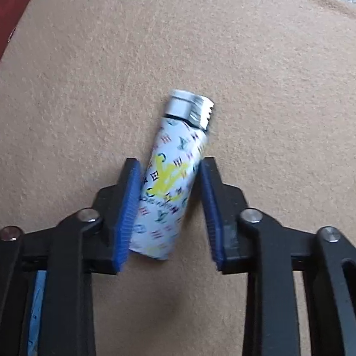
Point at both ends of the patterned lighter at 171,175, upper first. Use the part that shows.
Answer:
194,93 and 147,257
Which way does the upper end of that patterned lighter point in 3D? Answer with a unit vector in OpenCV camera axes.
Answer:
x=0.27, y=-0.96, z=0.01
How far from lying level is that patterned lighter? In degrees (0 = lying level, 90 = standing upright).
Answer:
2 deg.
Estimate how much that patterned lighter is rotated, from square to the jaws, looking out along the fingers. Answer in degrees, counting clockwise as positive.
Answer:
19
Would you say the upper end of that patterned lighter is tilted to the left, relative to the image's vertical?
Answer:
No.
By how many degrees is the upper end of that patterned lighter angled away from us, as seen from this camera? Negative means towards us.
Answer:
1
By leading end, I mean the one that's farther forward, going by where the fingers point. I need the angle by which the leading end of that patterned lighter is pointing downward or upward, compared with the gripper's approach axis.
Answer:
Upward by 58 deg.
